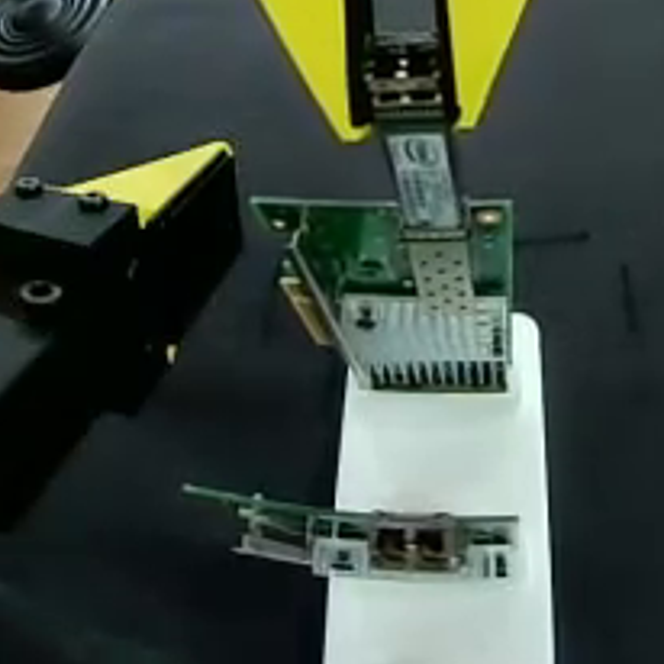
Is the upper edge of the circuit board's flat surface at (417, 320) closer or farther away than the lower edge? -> closer
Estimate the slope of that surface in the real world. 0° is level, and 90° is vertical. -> 90 deg
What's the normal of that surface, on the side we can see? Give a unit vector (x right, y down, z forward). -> x=-0.15, y=0.92, z=-0.36
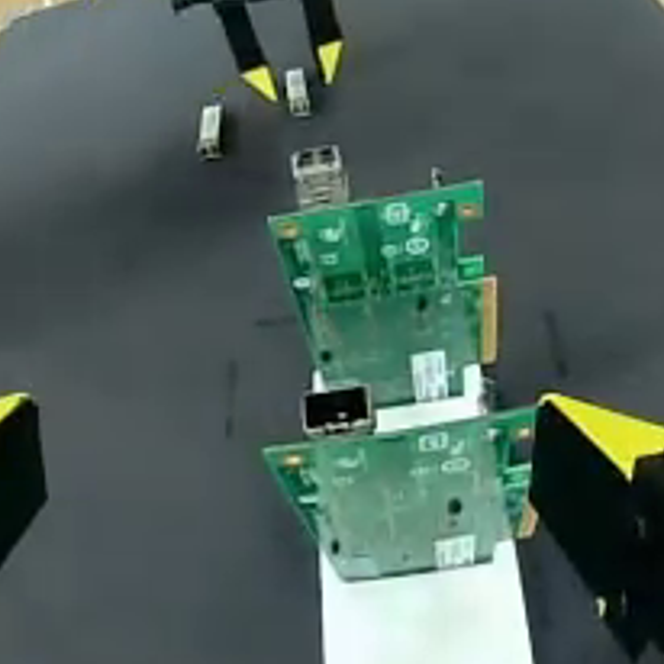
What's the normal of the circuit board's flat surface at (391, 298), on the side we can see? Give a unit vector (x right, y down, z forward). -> x=0.07, y=0.79, z=-0.61
